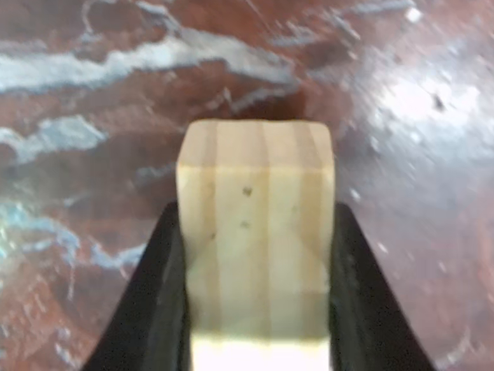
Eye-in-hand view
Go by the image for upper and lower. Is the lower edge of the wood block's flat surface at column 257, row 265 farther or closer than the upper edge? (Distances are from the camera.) Farther.
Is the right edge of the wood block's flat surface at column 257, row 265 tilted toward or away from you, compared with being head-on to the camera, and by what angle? 4 degrees toward.
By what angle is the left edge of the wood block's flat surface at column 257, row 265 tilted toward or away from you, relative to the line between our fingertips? 2 degrees away.
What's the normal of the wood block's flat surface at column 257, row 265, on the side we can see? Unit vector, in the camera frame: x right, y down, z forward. x=-0.08, y=0.59, z=-0.80
